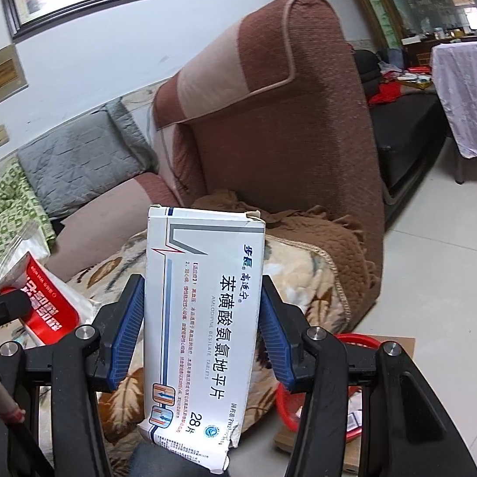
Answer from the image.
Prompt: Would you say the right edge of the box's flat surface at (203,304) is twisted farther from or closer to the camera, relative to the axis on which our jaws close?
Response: closer to the camera

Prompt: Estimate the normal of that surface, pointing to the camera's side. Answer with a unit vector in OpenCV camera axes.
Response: (-0.07, -0.07, -1.00)

